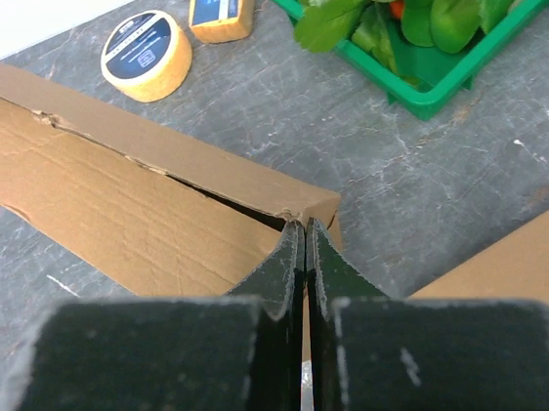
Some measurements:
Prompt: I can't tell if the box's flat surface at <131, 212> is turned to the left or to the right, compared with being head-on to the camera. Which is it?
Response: Left

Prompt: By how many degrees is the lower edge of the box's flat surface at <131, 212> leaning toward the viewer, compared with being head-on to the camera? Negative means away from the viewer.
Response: 9

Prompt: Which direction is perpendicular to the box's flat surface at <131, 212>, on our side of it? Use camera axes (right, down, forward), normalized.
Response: x=-0.29, y=-0.14, z=-0.95

